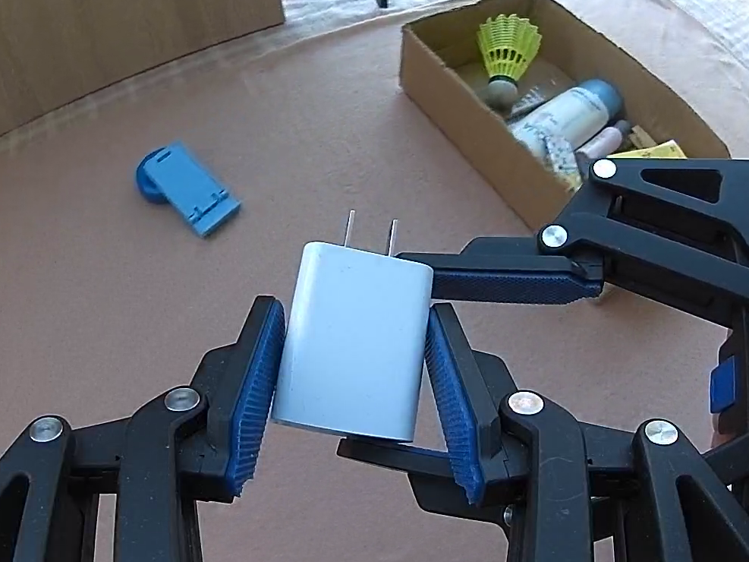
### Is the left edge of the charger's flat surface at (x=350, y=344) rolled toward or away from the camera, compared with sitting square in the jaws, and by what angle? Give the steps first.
Normal (right, down, forward): [0.16, -0.32, -0.93]
Line between the fingertips: [1.00, 0.00, 0.06]
Result: toward by 6°

